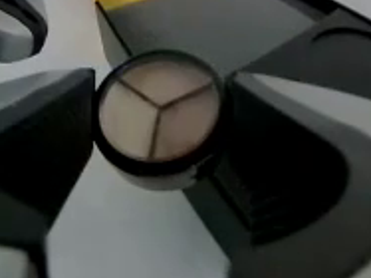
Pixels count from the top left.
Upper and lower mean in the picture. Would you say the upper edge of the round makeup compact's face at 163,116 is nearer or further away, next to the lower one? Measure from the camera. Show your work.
Normal (right, down, forward): x=-0.02, y=-0.30, z=-0.95
Result: further away

